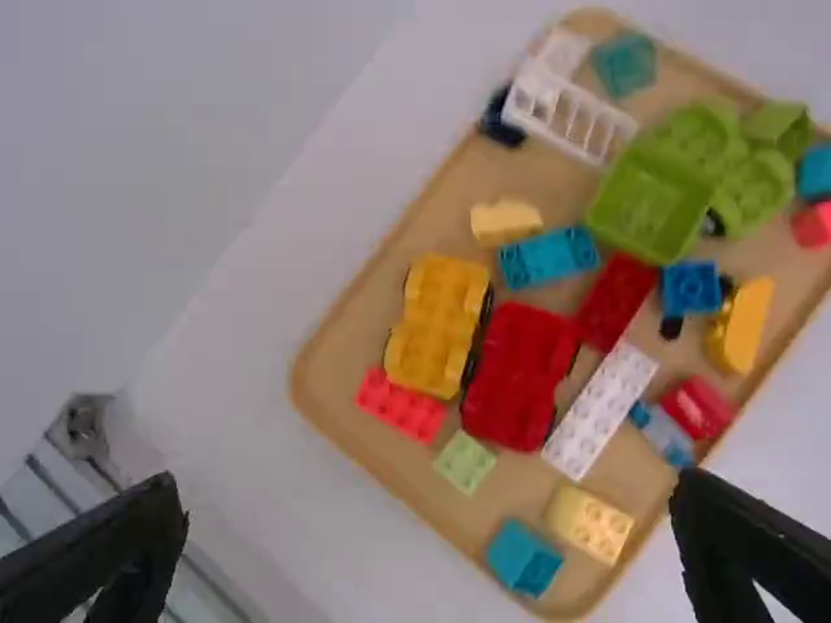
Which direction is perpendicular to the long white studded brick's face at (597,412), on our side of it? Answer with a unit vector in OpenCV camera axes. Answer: (-0.21, -0.13, -0.97)
